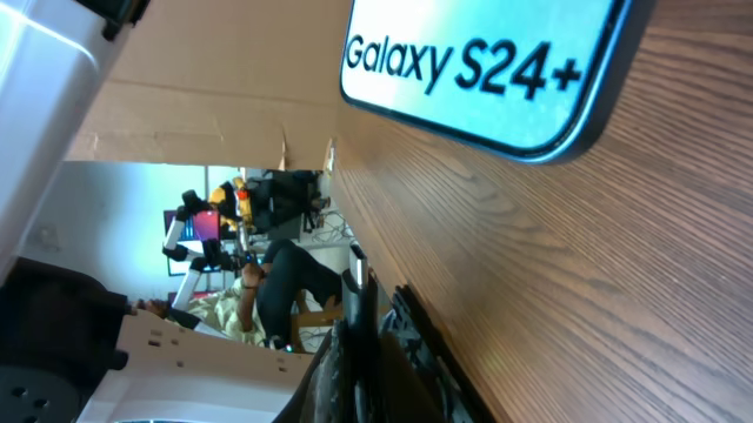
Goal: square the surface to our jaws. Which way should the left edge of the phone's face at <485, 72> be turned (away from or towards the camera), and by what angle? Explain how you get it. Normal (right, down, forward): [-0.79, -0.04, -0.62]
Line between the fingertips: [1.00, 0.01, 0.00]
Result: turn it 52° towards the camera
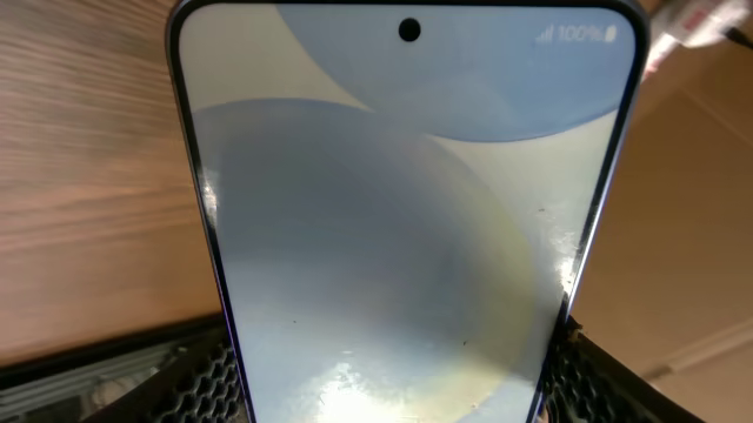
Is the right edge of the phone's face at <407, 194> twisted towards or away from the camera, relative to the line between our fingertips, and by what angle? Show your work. Normal (right, down, forward): [0.00, 0.43, -0.90]
Line between the fingertips: [1.00, 0.01, 0.00]
Result: 0°
